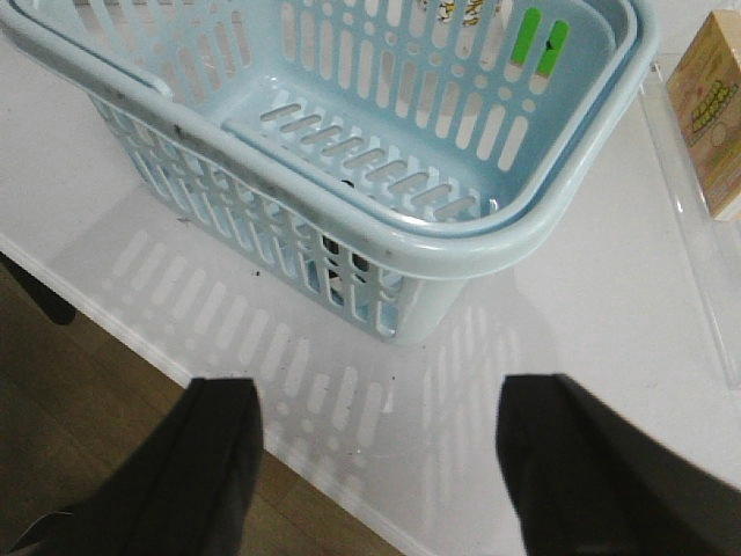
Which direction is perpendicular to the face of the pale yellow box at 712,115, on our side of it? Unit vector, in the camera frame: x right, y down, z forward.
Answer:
(-1.00, -0.05, -0.08)
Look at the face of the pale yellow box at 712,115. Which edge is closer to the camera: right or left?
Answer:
right
